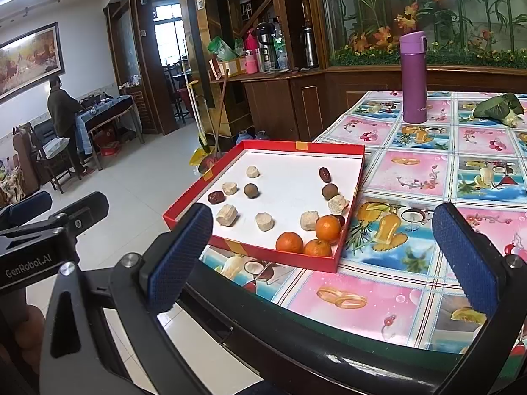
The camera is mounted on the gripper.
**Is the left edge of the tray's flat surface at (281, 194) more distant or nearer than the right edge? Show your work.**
Normal (right, down, forward): (-0.20, -0.78, -0.59)
Result: More distant

